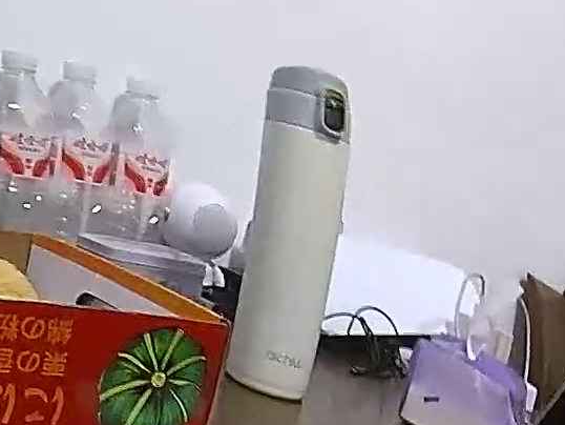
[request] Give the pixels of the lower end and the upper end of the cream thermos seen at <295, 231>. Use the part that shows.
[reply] <260, 395> and <315, 67>
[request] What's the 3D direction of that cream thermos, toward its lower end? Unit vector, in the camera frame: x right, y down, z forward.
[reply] [-0.23, 0.97, 0.02]
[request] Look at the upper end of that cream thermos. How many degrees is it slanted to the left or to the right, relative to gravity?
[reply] To the right by 1 deg.
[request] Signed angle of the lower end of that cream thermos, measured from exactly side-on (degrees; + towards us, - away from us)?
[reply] -2
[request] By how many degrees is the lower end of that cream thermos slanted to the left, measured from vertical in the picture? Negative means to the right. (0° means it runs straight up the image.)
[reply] 9
